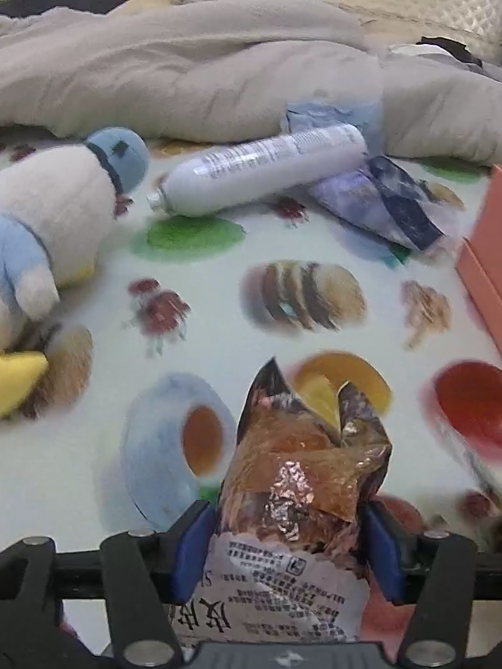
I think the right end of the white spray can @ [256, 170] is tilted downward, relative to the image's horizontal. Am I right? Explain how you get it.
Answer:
Ends: right [365, 142]; left [150, 206]
Result: No.
